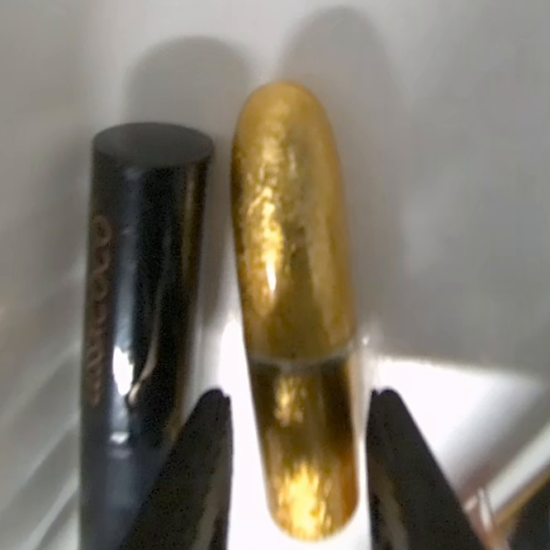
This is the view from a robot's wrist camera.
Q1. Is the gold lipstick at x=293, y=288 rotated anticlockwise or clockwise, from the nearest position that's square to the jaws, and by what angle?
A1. Anticlockwise by 6°.

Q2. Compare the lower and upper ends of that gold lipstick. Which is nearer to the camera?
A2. The upper end.

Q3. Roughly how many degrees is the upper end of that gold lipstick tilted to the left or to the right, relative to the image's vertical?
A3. To the left by 6°.

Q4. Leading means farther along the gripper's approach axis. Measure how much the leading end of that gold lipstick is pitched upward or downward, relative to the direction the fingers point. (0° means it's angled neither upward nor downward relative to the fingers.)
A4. Upward by 71°.

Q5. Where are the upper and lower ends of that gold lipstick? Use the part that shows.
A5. x=272, y=83 and x=318, y=539

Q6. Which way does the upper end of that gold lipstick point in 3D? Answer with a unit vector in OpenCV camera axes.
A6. (-0.11, -0.91, -0.39)

